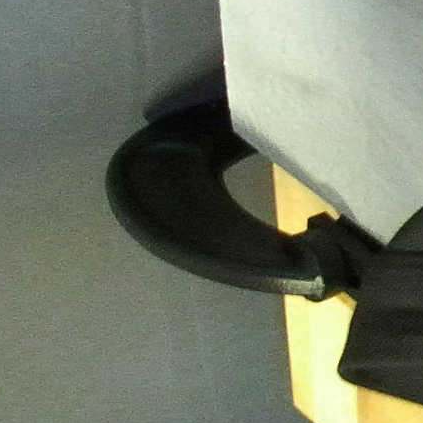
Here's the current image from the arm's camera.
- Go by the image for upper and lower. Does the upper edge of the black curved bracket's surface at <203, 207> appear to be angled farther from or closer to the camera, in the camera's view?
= Farther
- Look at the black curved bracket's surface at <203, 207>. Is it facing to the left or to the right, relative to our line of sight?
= Left
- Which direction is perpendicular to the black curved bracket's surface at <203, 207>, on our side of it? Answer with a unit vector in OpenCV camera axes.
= [-0.21, -0.77, -0.60]
